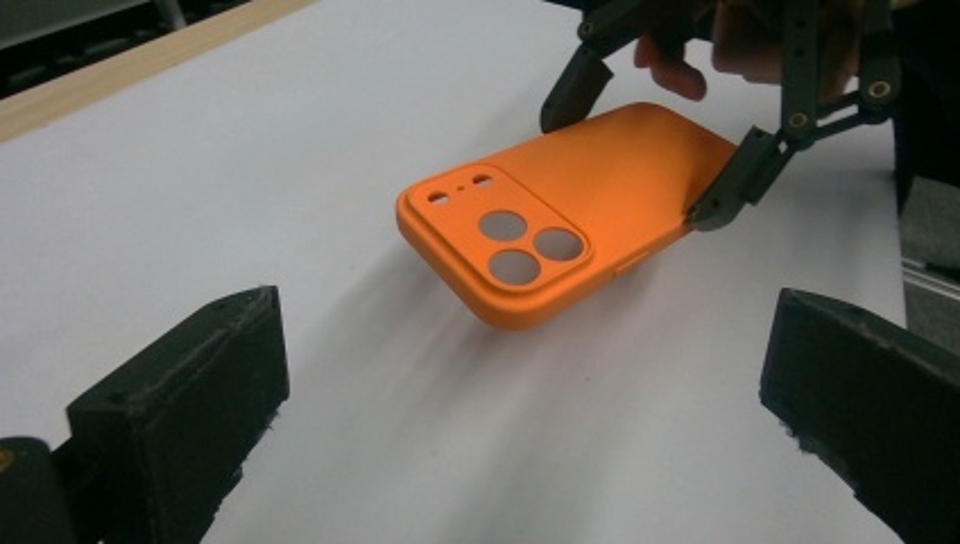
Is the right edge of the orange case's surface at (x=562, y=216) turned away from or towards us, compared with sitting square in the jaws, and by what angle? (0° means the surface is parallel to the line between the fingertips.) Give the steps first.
Normal (right, down, forward): x=0.10, y=-0.65, z=-0.75
Line between the fingertips: x=1.00, y=0.00, z=0.00
Result: 6° away

